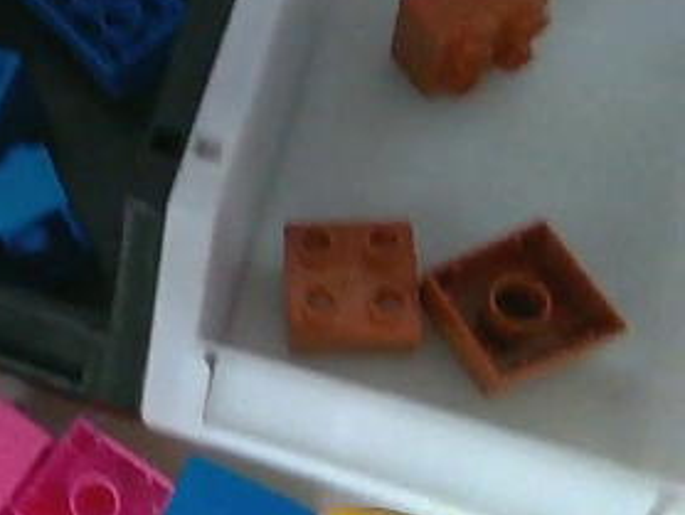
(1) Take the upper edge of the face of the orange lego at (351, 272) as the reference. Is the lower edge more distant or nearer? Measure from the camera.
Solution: Nearer
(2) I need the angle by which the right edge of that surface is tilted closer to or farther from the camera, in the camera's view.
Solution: Farther from the camera by 2 degrees
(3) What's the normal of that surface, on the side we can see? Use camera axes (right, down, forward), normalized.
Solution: x=0.03, y=-0.32, z=-0.95
